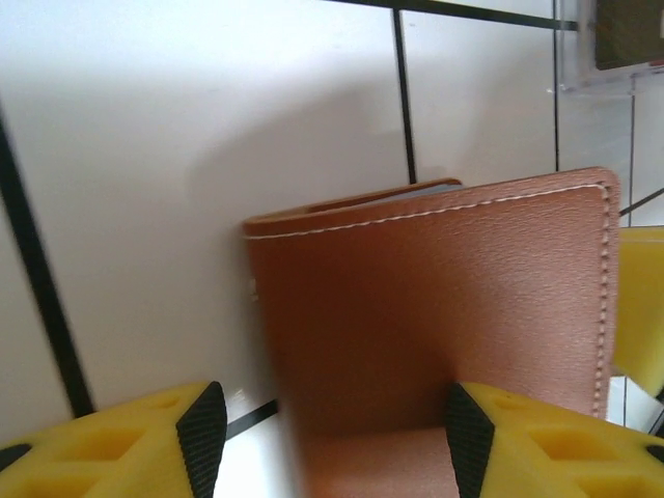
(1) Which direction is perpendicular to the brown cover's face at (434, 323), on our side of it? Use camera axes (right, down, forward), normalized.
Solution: x=0.03, y=0.29, z=-0.96
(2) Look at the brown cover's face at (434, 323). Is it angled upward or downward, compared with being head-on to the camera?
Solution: downward
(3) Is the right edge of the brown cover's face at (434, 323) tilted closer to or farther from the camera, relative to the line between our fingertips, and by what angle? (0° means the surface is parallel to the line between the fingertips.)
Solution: farther from the camera by 2 degrees
